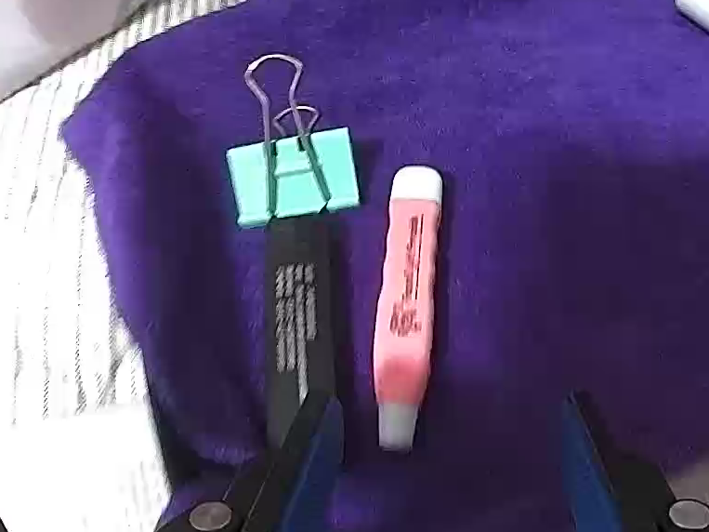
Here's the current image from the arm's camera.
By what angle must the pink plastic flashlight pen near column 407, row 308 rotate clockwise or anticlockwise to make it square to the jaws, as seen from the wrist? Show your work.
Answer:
Ends: upper column 419, row 165; lower column 397, row 452
Axis, lower to upper (right, down, forward): [0.12, -0.89, 0.43]
Fingers: [0.15, -0.27, 0.95]
Result: turn it anticlockwise by 3 degrees
